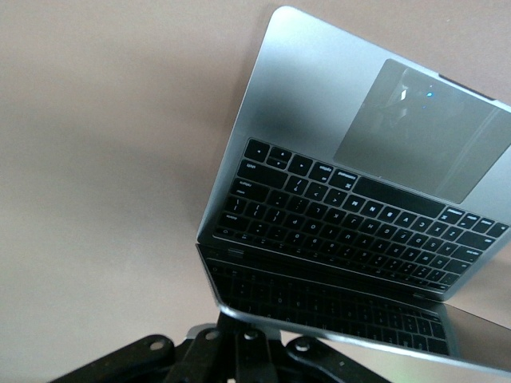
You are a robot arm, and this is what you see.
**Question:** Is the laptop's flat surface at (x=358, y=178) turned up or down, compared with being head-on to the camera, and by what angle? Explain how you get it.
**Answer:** Normal (right, down, forward): (0.04, 0.52, -0.85)
Result: Down by 31 deg.

